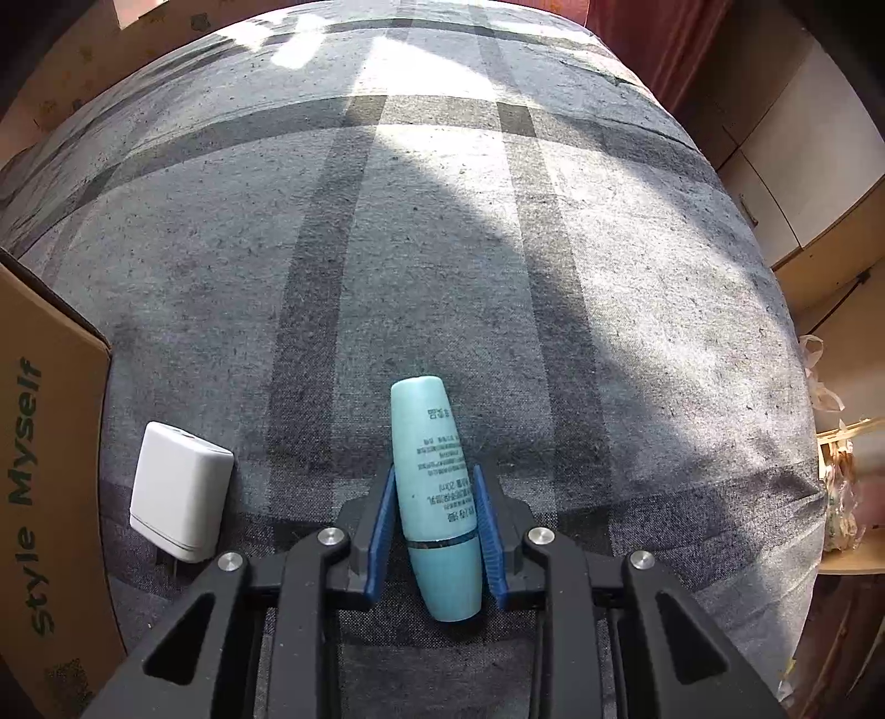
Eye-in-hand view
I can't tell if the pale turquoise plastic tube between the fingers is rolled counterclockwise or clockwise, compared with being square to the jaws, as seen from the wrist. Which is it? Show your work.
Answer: Ends: upper (416, 377); lower (457, 622)
Axis, lower to upper (right, down, forward): (-0.16, -0.95, 0.27)
Fingers: (-0.02, -0.19, 0.98)
Result: Counterclockwise.
